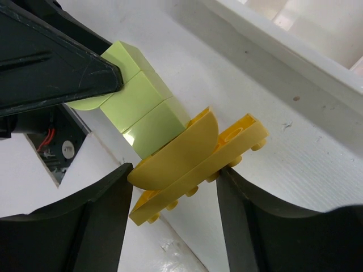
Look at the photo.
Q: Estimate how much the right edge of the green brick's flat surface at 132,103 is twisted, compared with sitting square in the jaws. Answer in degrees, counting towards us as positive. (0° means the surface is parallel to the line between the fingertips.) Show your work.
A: Normal (right, down, forward): x=-0.14, y=0.31, z=-0.94
Line between the fingertips: x=1.00, y=-0.01, z=-0.01
Result: 8
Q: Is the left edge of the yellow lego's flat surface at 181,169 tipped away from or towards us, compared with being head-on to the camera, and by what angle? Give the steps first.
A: Normal (right, down, forward): x=-0.09, y=0.23, z=-0.97
Result: 5 deg away
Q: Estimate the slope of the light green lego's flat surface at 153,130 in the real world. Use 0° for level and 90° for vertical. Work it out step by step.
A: Normal (right, down, forward): x=-0.17, y=0.29, z=-0.94
Up: x=-0.47, y=0.02, z=-0.88
Result: 23 deg
